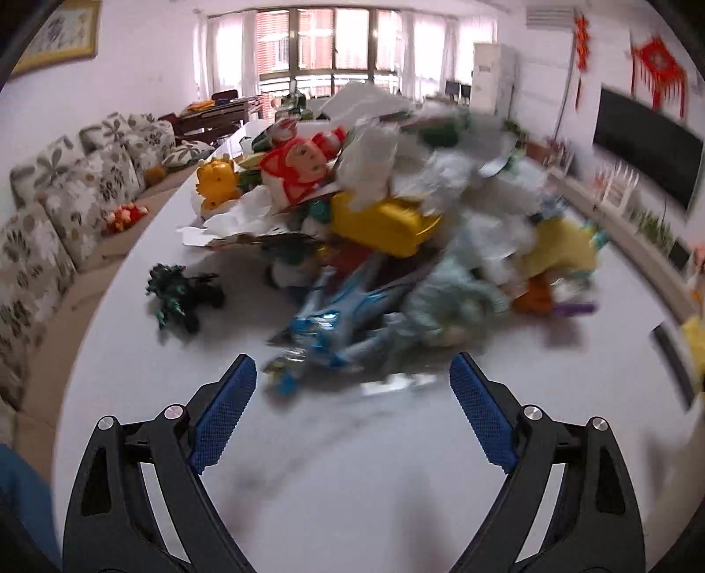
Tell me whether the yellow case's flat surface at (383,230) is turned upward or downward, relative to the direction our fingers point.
Downward.
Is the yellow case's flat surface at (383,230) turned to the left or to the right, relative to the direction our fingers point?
To the left.
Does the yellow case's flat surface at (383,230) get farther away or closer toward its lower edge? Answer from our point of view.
Farther away.
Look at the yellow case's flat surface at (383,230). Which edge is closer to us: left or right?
The right edge.
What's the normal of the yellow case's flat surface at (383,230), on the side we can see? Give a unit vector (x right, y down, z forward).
(-0.49, 0.45, -0.75)
